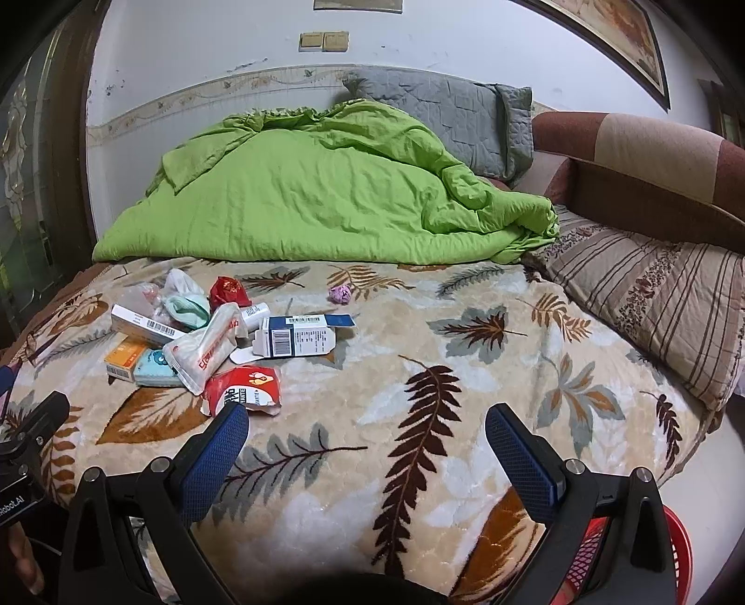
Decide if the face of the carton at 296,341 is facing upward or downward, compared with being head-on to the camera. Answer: downward
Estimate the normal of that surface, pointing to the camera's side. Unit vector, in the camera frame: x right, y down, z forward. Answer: [0.30, 0.14, -0.94]
